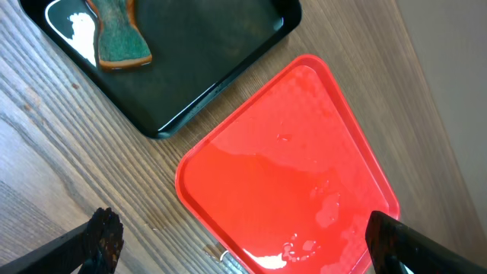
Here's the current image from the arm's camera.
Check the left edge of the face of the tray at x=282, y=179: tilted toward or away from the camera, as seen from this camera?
toward

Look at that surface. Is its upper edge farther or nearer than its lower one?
nearer

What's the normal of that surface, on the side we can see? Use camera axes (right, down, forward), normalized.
[0.42, 0.08, -0.90]

